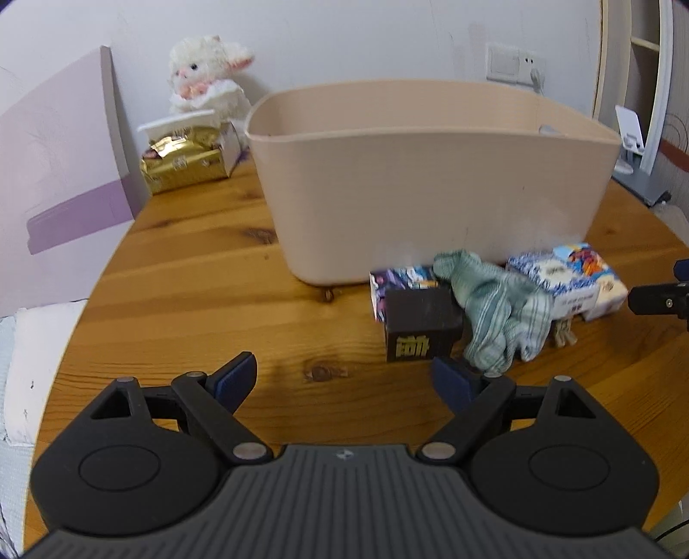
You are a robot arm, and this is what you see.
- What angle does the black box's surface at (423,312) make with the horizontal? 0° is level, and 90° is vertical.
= 3 degrees
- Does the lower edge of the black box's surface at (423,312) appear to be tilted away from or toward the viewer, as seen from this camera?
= Toward the viewer
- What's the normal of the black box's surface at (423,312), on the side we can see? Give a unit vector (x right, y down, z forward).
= (-0.12, -0.70, -0.70)
